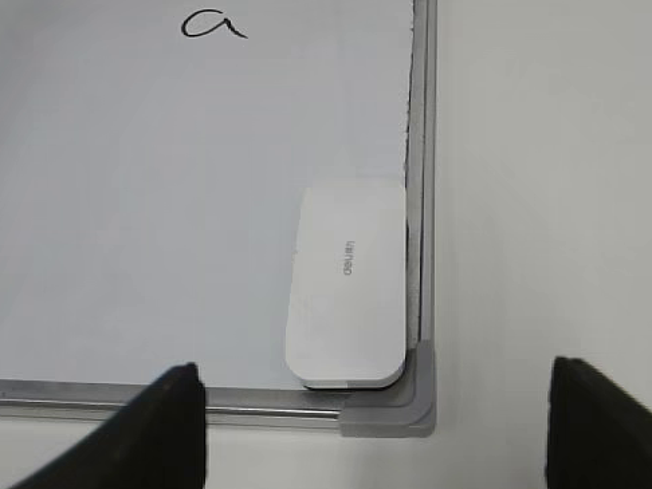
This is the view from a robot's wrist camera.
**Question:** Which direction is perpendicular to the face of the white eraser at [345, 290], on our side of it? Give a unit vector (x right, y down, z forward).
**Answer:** (-0.13, -0.62, -0.77)

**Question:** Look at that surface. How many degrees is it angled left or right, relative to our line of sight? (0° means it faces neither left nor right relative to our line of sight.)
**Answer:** Left by 7°

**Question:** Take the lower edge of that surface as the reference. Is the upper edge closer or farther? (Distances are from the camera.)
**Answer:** Farther

